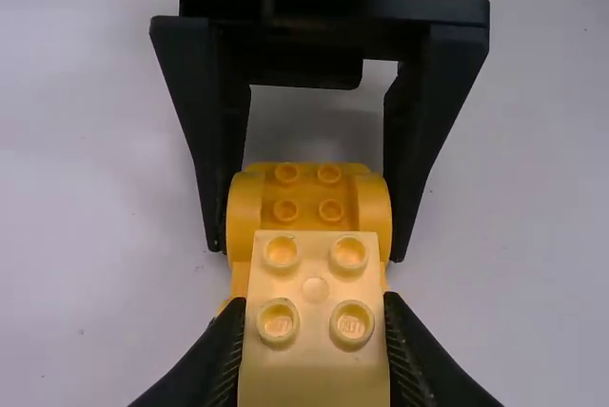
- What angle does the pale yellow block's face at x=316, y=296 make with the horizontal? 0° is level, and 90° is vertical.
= 2°
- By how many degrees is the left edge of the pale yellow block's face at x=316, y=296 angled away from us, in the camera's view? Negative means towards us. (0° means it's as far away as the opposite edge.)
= -2
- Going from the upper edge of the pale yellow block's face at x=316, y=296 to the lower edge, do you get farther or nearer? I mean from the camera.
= Nearer
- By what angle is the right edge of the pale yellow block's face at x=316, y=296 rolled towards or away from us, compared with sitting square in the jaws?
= 1° away from us
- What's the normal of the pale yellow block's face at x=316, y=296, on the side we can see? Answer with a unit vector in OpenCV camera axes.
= (0.00, -0.50, -0.87)
